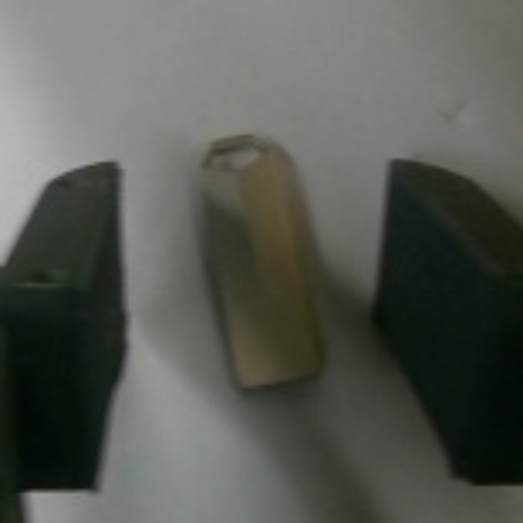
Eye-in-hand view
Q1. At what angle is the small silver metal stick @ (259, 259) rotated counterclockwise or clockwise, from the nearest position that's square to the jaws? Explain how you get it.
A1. Ends: upper (235, 137); lower (282, 384)
Axis, lower to upper (right, down, forward): [-0.18, -0.95, 0.27]
Fingers: [-0.08, -0.34, 0.94]
Result: 11 degrees counterclockwise

